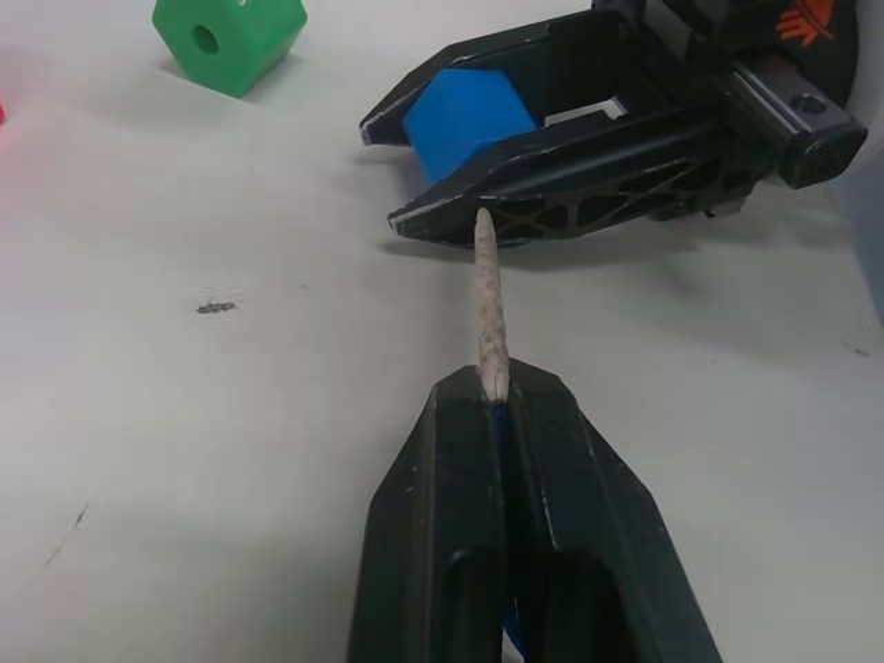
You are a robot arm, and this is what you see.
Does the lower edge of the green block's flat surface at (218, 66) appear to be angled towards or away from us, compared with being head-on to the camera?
Away.
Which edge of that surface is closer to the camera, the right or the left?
Right.
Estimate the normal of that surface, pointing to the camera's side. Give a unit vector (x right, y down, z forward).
[-0.25, 0.86, -0.45]
